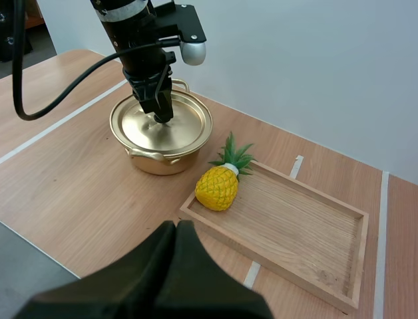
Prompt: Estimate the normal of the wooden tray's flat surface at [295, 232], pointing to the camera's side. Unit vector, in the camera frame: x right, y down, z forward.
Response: (0.11, -0.67, -0.73)

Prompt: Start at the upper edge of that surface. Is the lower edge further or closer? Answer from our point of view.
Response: closer

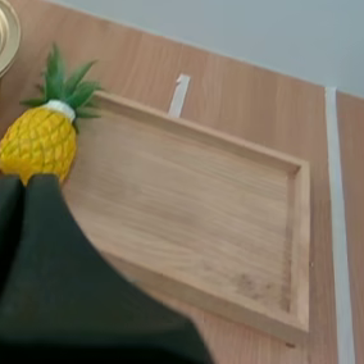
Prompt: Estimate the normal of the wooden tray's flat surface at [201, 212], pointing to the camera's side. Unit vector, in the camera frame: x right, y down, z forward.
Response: (0.26, -0.57, -0.78)

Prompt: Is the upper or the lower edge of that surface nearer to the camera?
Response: lower

